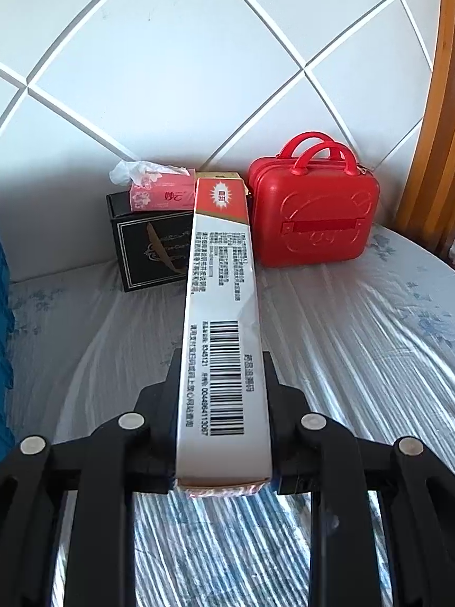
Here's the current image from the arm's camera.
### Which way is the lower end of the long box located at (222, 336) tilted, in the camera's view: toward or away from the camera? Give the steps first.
Ends: lower (223, 494); upper (220, 177)
Axis, upper to lower (right, down, forward): x=0.02, y=0.78, z=-0.63
Result: Toward

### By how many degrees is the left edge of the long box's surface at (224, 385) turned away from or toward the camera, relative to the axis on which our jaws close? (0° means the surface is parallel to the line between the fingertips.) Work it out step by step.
Normal (right, down, forward): x=0.02, y=-0.63, z=-0.78
Line between the fingertips: x=1.00, y=0.00, z=0.04
Result: 1 deg away

